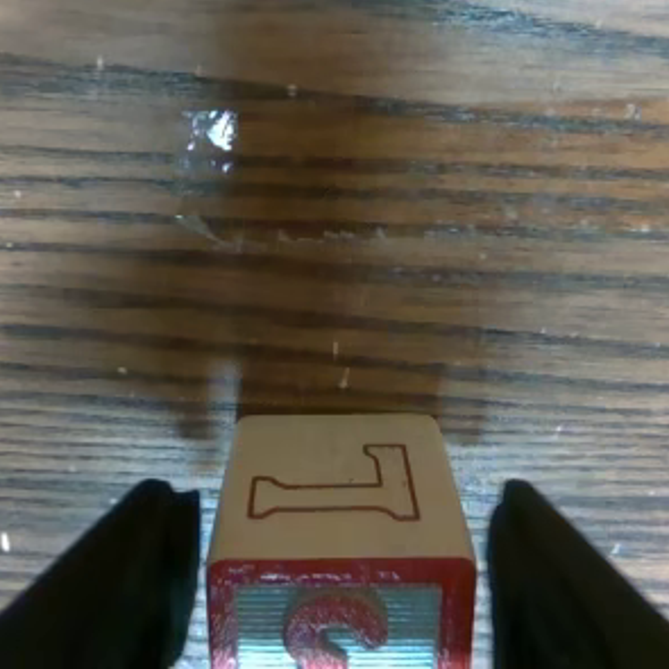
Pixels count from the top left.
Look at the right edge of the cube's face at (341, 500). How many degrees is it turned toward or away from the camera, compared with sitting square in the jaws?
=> 1 degree toward
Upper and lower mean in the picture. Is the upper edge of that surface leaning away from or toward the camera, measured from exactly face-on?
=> away
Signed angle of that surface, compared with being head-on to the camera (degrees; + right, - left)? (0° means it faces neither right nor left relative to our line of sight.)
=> 1
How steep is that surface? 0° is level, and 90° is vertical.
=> 89 degrees
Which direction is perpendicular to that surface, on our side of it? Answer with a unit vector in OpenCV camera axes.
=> [0.01, -0.92, -0.40]
